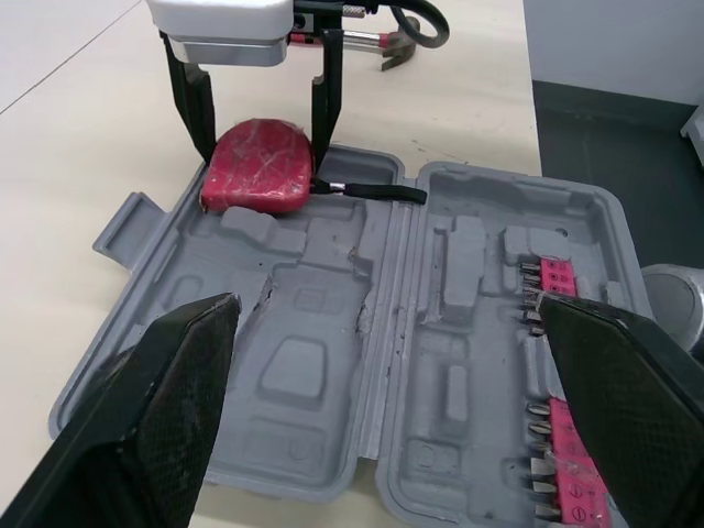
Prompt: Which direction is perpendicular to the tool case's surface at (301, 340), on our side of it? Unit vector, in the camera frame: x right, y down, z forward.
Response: [0.03, -0.61, -0.79]

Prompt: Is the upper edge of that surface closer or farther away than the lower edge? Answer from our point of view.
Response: Farther away.

